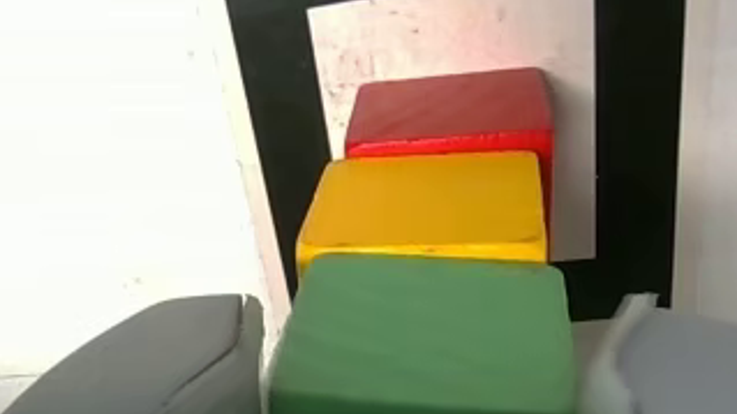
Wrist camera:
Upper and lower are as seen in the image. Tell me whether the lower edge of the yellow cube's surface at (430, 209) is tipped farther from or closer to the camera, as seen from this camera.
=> Closer
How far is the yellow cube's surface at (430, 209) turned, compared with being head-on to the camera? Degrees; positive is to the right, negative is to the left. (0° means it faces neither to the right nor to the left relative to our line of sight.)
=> -5
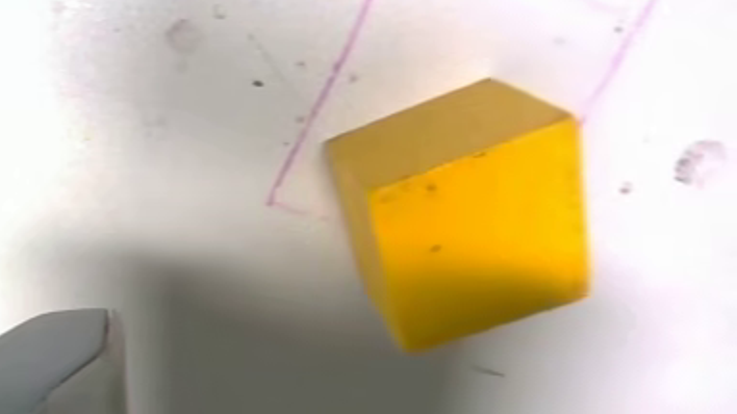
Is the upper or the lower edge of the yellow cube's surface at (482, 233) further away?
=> Lower
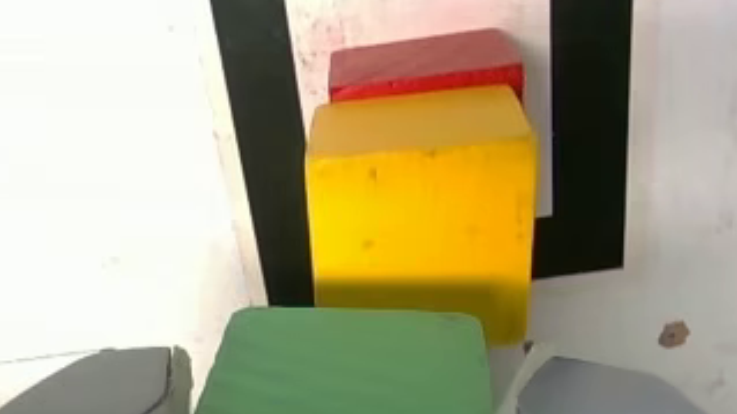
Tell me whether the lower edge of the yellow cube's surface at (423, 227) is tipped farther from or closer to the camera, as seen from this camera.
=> Farther
